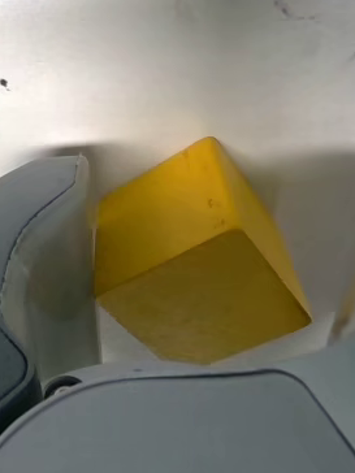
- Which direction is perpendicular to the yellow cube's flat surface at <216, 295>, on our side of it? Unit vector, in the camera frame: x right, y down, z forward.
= x=0.09, y=0.64, z=-0.77
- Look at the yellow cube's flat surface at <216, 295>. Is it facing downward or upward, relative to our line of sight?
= down
